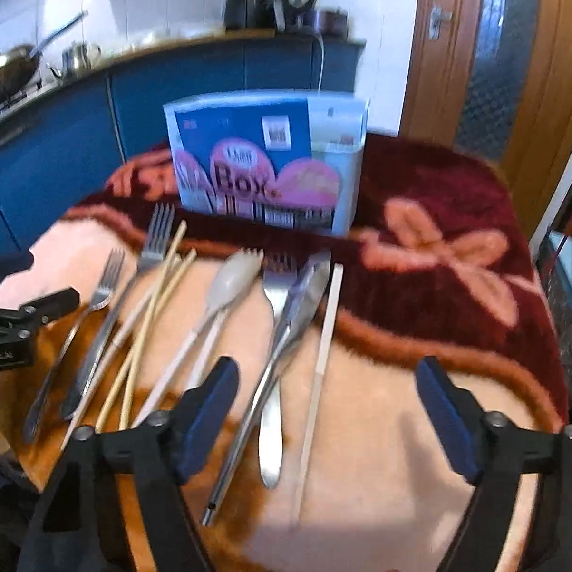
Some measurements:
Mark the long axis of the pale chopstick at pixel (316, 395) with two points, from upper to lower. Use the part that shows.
(338, 263) and (293, 523)
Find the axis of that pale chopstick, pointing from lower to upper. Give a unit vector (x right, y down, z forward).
[0.23, -0.75, 0.62]
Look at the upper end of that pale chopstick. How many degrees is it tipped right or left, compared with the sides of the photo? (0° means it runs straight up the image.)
right by 10 degrees
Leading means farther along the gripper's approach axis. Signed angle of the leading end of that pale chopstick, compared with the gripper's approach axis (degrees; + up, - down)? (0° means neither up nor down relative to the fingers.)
34
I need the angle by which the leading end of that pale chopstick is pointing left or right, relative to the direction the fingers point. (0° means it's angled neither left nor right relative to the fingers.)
right by 10 degrees
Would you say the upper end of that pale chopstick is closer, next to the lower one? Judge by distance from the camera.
nope
